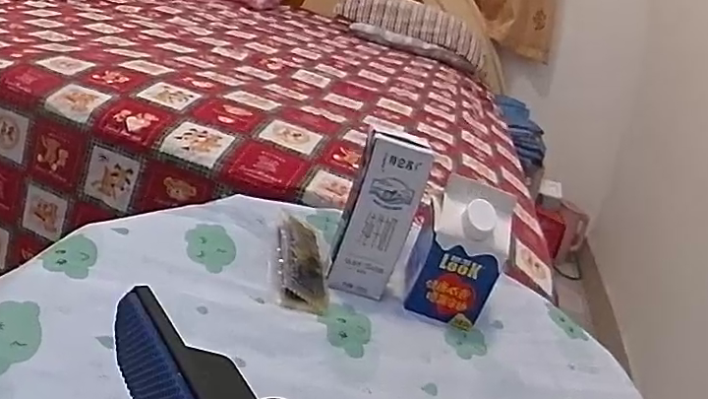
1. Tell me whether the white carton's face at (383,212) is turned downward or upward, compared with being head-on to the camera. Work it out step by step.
Normal (right, down, forward): x=0.08, y=0.37, z=-0.92
Result: down
